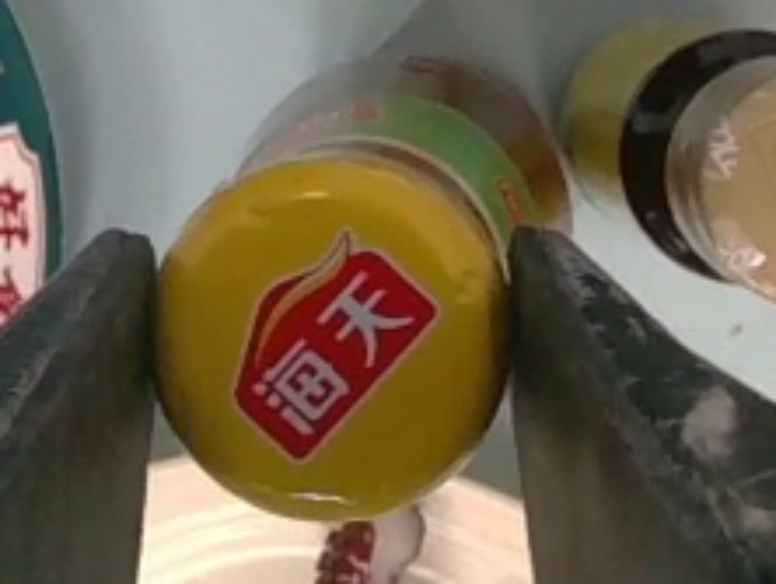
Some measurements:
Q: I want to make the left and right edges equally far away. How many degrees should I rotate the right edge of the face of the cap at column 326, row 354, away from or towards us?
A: Turn it away from us by 3 degrees.
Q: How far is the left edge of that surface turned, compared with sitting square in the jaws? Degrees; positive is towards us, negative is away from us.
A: -3
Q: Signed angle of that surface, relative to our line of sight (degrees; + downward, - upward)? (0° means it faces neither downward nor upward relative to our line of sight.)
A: 16
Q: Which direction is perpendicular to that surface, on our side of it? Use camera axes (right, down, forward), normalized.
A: x=-0.02, y=0.24, z=-0.97
